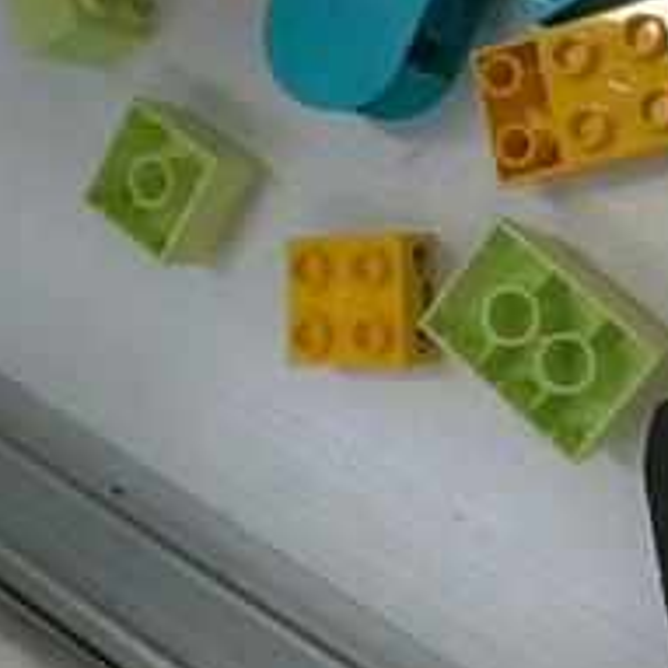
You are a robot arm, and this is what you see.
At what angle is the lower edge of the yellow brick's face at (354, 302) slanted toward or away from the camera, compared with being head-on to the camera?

1 degree away from the camera.

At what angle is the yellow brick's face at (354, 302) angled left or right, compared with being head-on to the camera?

28 degrees left.

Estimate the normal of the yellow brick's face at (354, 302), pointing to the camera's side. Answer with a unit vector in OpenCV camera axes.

(-0.48, 0.04, -0.88)

